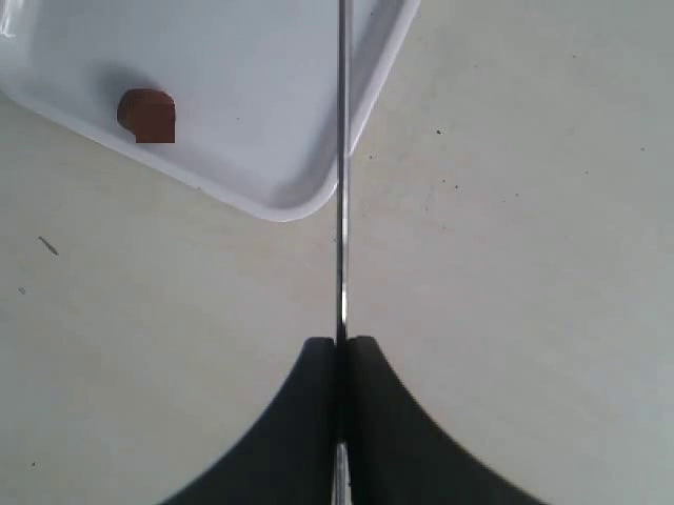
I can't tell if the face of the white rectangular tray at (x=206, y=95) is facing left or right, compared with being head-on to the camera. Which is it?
Left.
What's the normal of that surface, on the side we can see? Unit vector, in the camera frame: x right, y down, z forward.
(-0.14, 0.20, -0.97)
